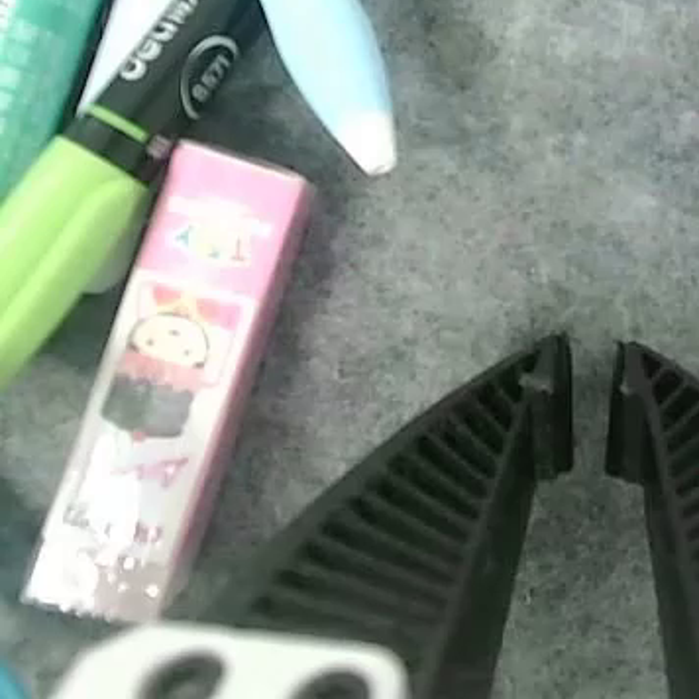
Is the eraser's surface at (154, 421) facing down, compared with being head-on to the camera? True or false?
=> true
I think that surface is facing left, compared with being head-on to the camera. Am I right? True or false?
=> true
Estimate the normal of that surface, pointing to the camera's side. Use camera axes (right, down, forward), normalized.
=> [-0.16, 0.11, -0.98]
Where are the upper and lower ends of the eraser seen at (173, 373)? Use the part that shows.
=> (244, 156) and (97, 620)
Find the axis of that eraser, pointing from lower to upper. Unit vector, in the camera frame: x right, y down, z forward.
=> [0.26, -0.95, -0.15]
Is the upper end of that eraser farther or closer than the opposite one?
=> closer
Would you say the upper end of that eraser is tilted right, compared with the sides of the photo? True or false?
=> true
